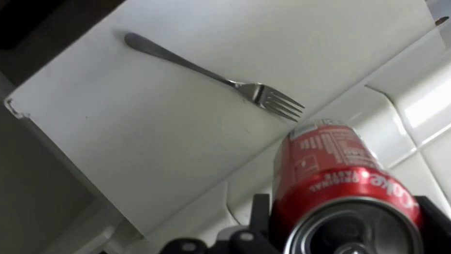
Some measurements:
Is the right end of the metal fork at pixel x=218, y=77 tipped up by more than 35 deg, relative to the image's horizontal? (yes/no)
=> no
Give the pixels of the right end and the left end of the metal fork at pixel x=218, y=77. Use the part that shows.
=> x=301, y=113 and x=124, y=36
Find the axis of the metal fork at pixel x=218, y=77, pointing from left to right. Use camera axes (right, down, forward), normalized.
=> [0.93, 0.37, 0.01]
